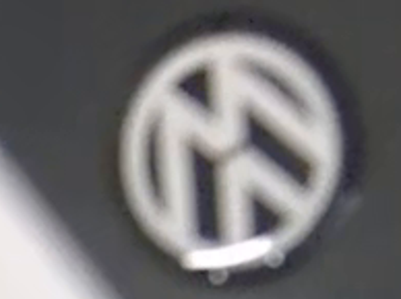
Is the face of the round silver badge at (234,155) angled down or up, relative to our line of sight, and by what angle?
up by 10 degrees
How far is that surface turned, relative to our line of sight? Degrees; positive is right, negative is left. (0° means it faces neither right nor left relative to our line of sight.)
25
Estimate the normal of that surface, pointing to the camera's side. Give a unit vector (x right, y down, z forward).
(0.41, -0.16, -0.90)
